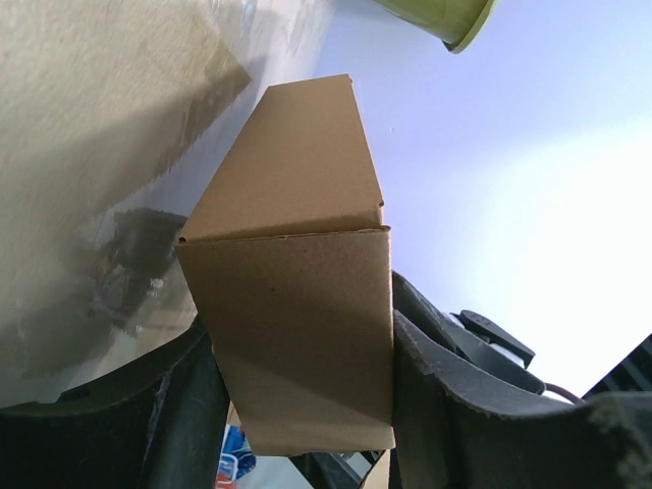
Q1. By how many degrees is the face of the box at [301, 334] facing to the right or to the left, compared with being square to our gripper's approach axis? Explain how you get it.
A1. Normal (right, down, forward): (-0.02, 0.53, -0.85)
Fingers: (0.00, -0.74, 0.67)
Result: to the left by 1°

